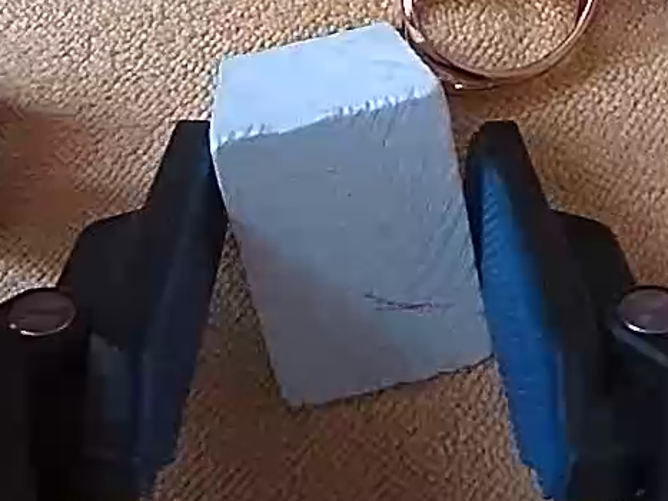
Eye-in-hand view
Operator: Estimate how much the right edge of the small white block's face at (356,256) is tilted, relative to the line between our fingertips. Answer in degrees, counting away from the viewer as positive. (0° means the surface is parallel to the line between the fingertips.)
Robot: 3
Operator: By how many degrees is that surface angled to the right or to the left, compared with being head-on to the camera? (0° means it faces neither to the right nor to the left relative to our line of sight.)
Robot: 4 degrees to the right
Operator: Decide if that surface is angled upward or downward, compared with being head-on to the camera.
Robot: downward
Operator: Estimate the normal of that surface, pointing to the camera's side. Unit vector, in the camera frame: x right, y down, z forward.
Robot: [0.04, 0.39, -0.92]
